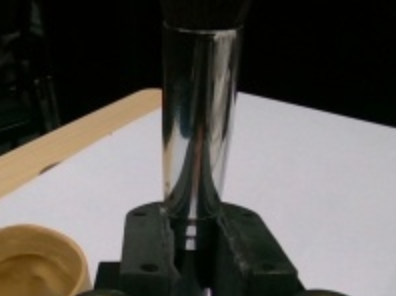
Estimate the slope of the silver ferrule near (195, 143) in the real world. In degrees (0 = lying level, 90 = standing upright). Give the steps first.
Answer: Ends: lower (187, 248); upper (204, 27)
Axis, upper to lower (right, down, forward): [-0.07, 0.89, 0.46]
Up: [0.04, -0.89, -0.45]
Result: 88 degrees
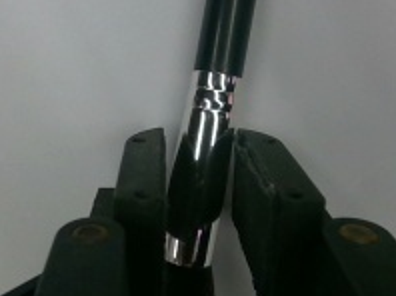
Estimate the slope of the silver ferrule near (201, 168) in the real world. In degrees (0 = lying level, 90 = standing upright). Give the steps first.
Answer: Ends: upper (215, 73); lower (185, 266)
Axis, lower to upper (right, down, forward): [0.15, -0.99, -0.04]
Up: [0.04, 0.08, -1.00]
Result: 2 degrees
